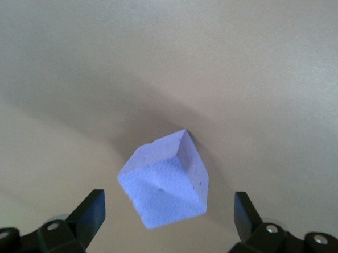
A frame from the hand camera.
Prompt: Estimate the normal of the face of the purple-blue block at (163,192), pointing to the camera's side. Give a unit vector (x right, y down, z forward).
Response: (-0.19, 0.29, -0.94)

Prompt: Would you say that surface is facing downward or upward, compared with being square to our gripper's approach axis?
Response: Down

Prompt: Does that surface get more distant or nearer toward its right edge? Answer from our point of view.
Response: Nearer

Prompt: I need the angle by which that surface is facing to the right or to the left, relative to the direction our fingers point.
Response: Left by 7°

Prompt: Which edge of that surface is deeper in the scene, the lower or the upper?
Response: Lower

